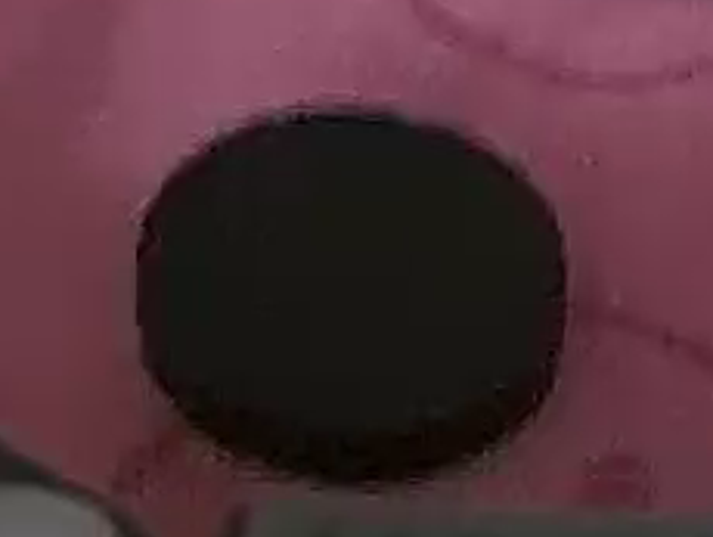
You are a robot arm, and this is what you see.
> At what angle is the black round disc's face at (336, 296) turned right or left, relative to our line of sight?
Left by 3 degrees.
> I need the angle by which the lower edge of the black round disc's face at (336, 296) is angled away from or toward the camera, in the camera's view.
Toward the camera by 41 degrees.
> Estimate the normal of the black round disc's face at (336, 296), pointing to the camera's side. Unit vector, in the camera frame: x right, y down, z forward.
[-0.04, -0.66, -0.75]
